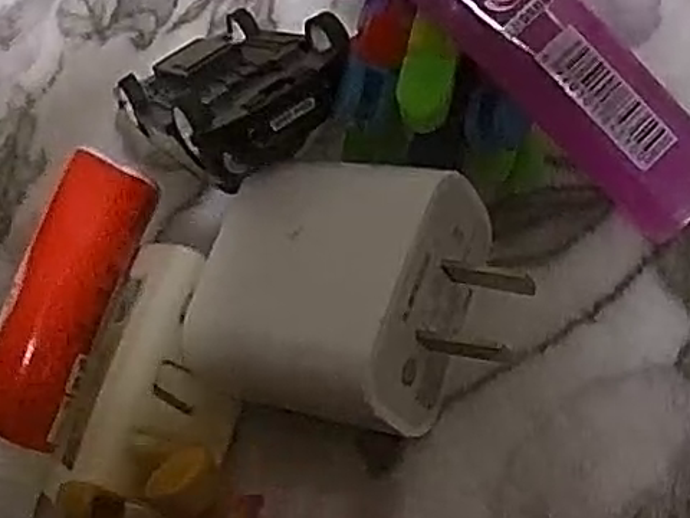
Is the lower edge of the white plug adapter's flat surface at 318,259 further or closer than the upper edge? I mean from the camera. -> closer
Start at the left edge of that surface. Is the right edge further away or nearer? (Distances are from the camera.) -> nearer
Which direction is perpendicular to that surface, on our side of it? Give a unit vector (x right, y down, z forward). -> x=-0.49, y=-0.42, z=-0.76
